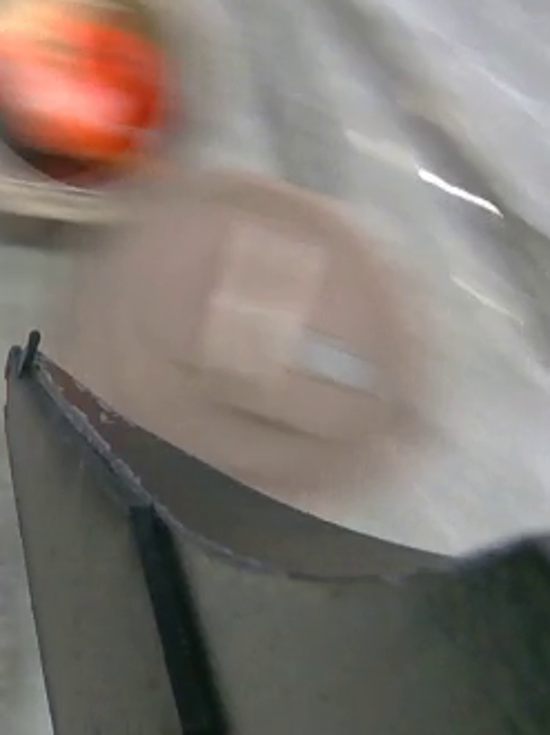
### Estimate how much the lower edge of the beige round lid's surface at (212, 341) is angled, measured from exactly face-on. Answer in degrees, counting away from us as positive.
-14

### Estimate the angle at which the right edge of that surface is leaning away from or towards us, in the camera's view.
27 degrees away.

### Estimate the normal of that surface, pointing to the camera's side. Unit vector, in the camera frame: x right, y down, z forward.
x=0.50, y=-0.19, z=-0.84

